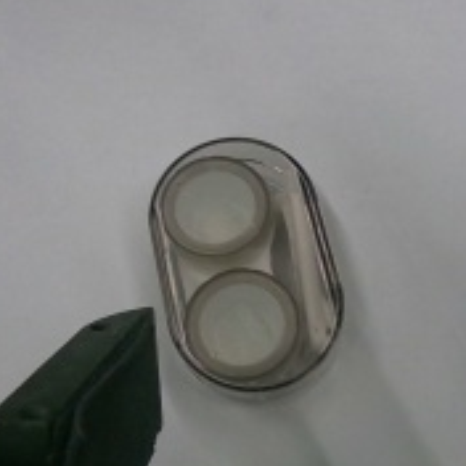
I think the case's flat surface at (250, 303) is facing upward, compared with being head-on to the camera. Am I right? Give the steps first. Normal (right, down, forward): (-0.20, -0.31, -0.93)
Result: Yes.
